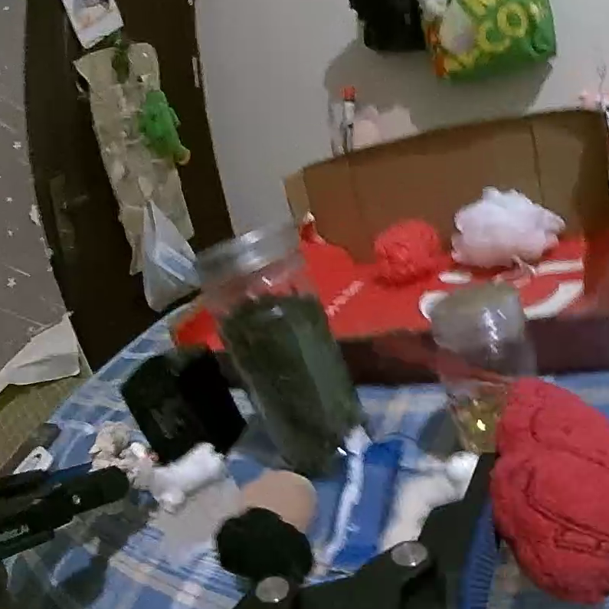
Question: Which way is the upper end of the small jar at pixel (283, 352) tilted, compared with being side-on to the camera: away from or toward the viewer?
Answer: Toward.

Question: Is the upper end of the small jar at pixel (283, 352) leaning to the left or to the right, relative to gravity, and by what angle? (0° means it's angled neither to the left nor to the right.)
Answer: 0 degrees.

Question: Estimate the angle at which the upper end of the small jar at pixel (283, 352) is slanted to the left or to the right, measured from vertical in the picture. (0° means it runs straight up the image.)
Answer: Left by 24 degrees.

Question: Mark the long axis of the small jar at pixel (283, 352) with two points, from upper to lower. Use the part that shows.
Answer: (238, 235) and (339, 464)

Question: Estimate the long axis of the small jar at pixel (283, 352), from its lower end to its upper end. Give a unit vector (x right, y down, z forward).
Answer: x=-0.37, y=-0.90, z=-0.24

